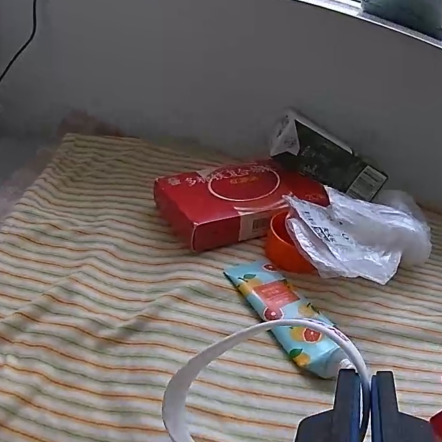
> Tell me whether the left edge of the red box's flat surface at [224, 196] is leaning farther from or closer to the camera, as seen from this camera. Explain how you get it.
Normal (right, down, forward): x=0.10, y=-0.82, z=-0.56
Result: closer to the camera
